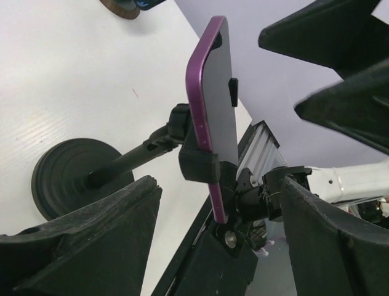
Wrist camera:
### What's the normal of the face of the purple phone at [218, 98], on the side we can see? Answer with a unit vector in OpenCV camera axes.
x=0.95, y=0.08, z=-0.30

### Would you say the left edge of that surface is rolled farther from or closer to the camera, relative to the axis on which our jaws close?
Closer.

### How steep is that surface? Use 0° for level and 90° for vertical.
35°.

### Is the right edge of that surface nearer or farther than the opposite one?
Farther.

